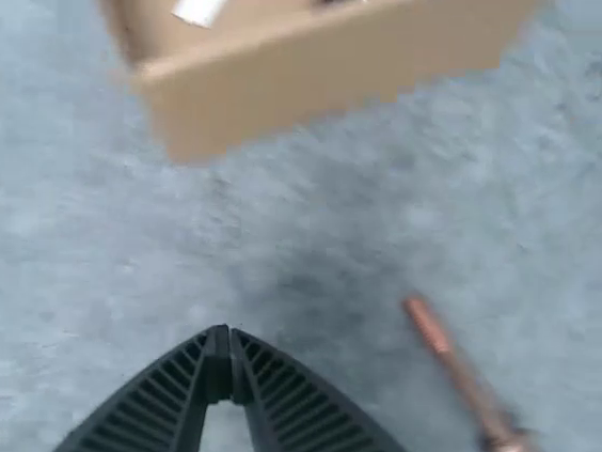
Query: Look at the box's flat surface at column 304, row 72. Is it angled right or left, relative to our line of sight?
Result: right
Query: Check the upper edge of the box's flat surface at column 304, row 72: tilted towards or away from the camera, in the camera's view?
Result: towards the camera
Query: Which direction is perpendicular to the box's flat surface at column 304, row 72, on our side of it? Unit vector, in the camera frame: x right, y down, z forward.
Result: (0.37, 0.87, -0.34)
